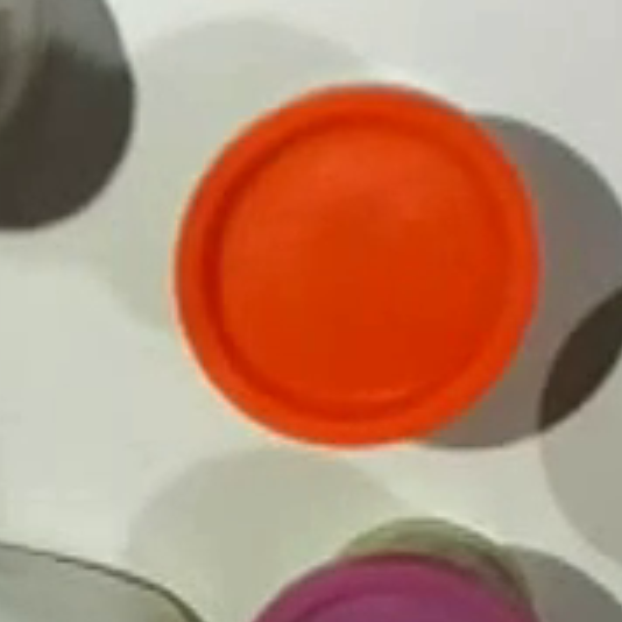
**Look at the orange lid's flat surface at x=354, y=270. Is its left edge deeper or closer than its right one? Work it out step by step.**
Normal (right, down, forward): (-0.19, 0.02, -0.98)
Result: deeper

